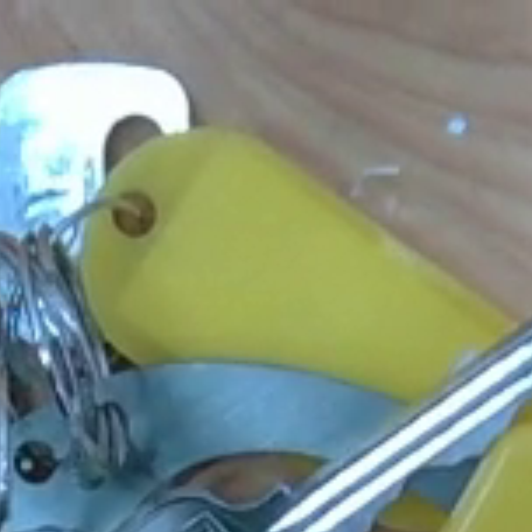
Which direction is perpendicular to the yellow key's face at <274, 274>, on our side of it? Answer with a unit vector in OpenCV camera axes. (-0.02, -0.02, -1.00)
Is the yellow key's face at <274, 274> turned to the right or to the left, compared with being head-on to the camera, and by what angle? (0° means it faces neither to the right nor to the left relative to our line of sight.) left by 1 degree
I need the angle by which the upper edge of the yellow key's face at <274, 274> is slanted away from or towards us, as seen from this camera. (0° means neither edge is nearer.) away by 1 degree
